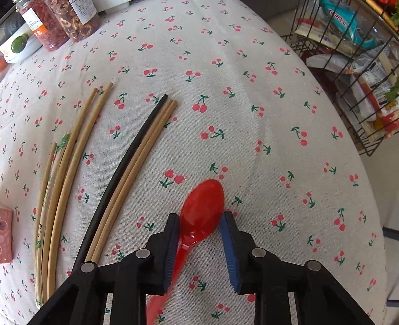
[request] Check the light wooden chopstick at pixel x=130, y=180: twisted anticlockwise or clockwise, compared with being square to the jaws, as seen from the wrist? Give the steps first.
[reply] Ends: upper x=175, y=101; lower x=94, y=262
Axis, lower to upper (right, down, forward): [0.42, -0.87, 0.25]
Fingers: [0.00, -0.23, 0.97]
Result: Clockwise
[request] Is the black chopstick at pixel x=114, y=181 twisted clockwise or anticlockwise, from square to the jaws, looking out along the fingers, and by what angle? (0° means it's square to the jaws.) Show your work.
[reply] Ends: upper x=167, y=95; lower x=75, y=273
Axis, lower to upper (right, down, forward): [0.45, -0.86, 0.24]
Fingers: [0.00, -0.23, 0.97]
Result: Clockwise by 29 deg
